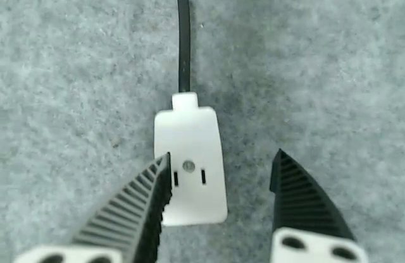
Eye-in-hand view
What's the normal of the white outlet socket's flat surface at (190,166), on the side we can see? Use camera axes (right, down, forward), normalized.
(0.03, -0.06, -1.00)
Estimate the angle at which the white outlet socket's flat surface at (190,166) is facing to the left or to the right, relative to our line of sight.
0°
